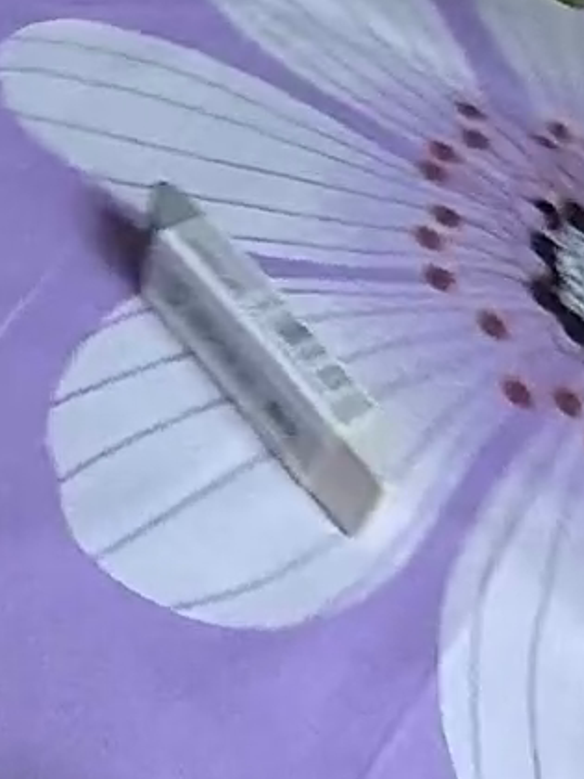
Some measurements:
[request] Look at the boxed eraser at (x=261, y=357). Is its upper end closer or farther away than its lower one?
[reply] farther away
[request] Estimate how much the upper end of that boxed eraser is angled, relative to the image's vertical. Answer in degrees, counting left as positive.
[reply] 39
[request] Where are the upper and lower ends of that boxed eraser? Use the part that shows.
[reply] (x=131, y=202) and (x=384, y=518)
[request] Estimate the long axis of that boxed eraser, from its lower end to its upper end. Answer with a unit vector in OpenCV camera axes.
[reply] [-0.59, -0.75, 0.30]
